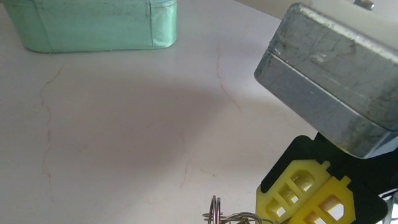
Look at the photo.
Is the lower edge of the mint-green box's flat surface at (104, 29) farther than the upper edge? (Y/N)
Y
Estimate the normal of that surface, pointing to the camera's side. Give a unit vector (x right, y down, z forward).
x=0.25, y=0.68, z=-0.70
